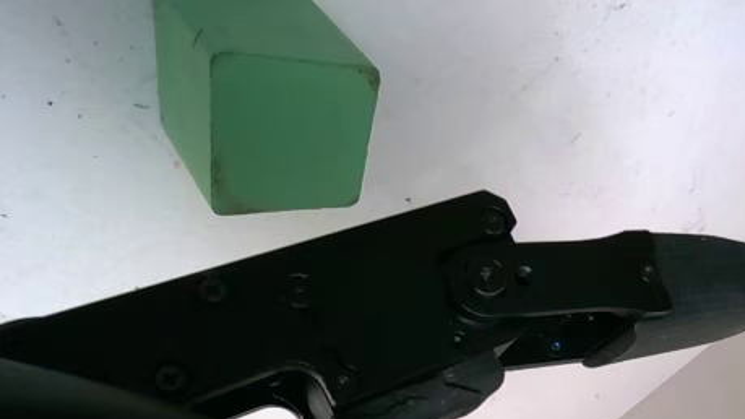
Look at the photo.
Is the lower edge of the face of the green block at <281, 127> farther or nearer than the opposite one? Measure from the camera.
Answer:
farther
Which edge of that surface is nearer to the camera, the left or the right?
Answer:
left
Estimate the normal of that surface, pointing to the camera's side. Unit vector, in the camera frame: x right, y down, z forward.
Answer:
(0.44, 0.55, -0.72)
